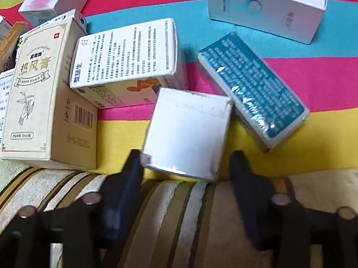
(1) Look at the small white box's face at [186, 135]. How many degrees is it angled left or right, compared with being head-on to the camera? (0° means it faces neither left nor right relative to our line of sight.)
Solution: 7° left
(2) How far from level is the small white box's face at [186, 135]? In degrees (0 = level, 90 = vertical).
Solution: 4°
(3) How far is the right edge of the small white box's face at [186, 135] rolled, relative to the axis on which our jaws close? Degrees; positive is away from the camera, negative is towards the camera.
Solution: -6
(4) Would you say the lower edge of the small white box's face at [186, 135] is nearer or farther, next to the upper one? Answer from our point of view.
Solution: Nearer
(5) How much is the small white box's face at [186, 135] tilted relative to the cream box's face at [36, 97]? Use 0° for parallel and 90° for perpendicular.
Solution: 4°
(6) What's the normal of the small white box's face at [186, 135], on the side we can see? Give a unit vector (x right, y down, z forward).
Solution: x=-0.14, y=-0.26, z=-0.96
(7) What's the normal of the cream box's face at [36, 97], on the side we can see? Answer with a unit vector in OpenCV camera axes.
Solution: x=-0.18, y=-0.21, z=-0.96
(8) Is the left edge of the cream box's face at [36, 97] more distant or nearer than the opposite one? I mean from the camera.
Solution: More distant
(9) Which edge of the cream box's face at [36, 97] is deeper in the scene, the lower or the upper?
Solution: The upper edge
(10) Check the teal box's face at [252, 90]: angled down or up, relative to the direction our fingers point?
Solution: Up
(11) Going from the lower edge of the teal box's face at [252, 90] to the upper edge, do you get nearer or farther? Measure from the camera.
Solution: Farther
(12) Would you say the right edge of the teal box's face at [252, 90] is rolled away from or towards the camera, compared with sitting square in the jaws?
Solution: Towards the camera
